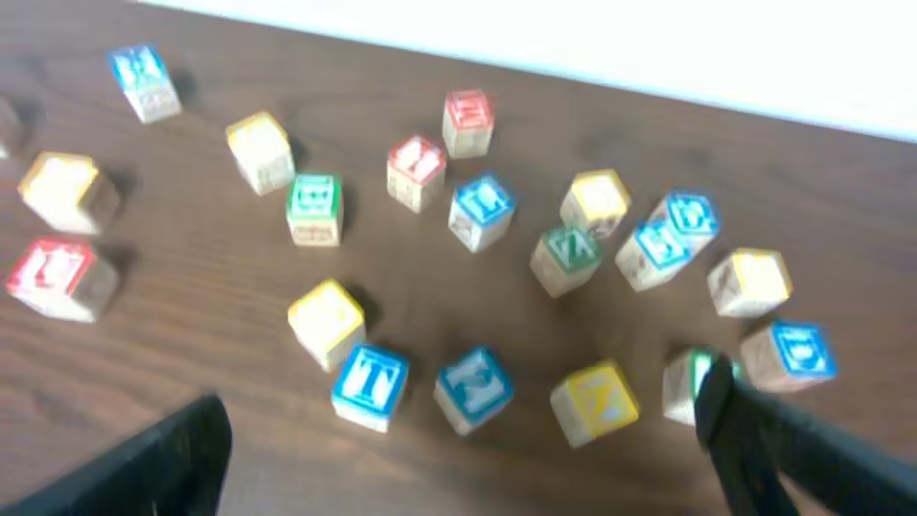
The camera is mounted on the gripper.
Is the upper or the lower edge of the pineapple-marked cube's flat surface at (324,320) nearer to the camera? Lower.
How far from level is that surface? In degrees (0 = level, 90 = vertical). 2 deg.
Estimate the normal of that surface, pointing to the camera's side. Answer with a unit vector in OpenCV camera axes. (0.15, -0.49, -0.86)
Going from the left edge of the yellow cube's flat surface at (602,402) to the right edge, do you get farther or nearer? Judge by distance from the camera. Farther.
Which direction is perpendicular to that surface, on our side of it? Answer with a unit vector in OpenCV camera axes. (0.11, -0.51, -0.85)
